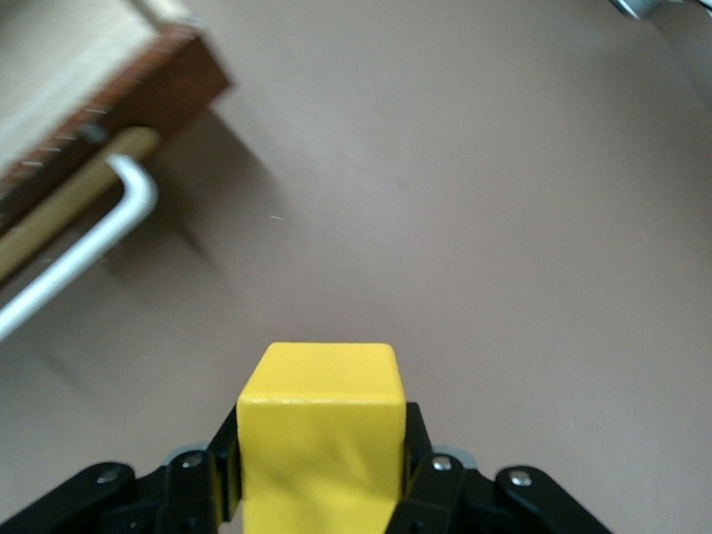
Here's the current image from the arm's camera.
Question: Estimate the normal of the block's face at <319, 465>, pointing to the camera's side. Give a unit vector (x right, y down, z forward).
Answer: x=0.01, y=0.06, z=-1.00

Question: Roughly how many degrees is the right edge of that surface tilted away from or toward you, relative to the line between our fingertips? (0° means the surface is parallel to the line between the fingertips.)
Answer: 0°

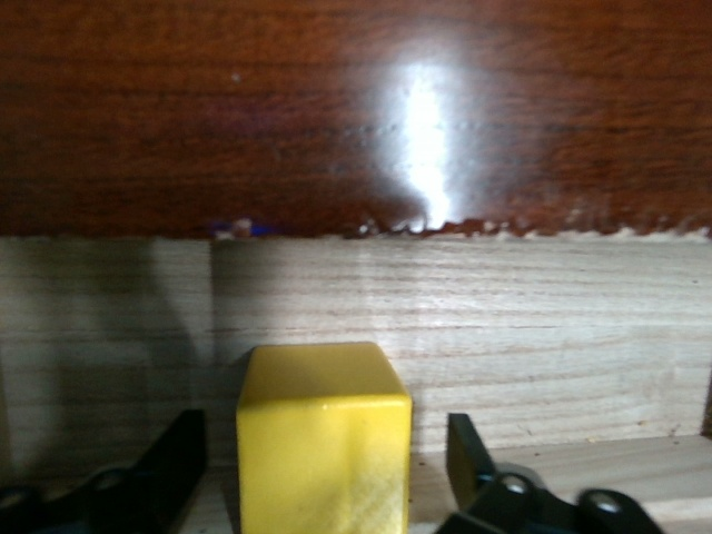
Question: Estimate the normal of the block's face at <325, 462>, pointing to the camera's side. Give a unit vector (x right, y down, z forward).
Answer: x=0.13, y=0.14, z=-0.98

